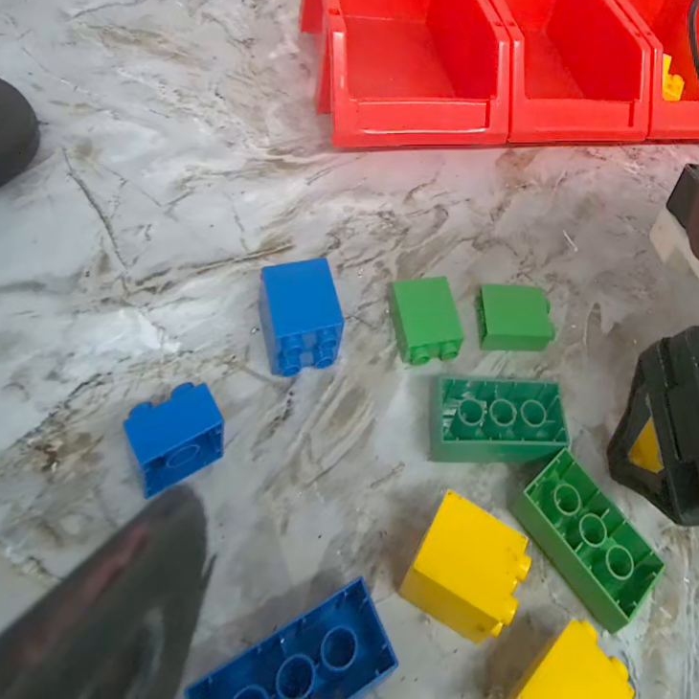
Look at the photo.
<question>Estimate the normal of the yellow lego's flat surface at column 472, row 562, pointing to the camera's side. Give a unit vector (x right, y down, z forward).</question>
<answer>(0.13, -0.52, -0.84)</answer>
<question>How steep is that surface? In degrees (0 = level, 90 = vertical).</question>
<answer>1°.</answer>
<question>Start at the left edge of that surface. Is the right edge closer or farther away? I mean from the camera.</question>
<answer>Farther away.</answer>
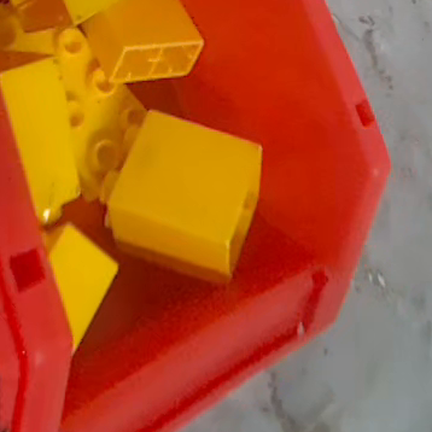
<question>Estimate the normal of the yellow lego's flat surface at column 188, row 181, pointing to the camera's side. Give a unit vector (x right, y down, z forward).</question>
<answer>(0.02, -0.38, -0.93)</answer>
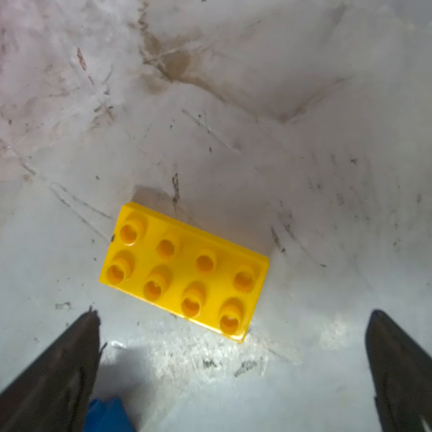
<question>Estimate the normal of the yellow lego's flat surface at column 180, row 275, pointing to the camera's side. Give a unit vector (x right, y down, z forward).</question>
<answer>(-0.16, 0.16, -0.97)</answer>
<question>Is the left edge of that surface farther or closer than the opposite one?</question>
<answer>Farther.</answer>
